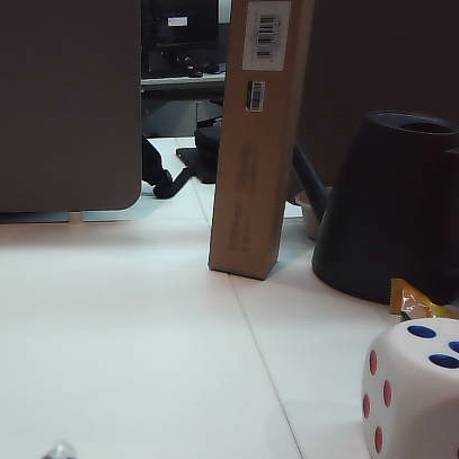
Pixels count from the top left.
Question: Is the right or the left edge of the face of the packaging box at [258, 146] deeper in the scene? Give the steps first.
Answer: Normal (right, down, forward): (-0.33, 0.28, -0.90)
Result: Left

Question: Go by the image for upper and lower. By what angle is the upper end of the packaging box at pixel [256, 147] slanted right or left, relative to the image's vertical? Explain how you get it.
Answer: Ends: upper [278, 0]; lower [237, 275]
Result: Right by 9 degrees

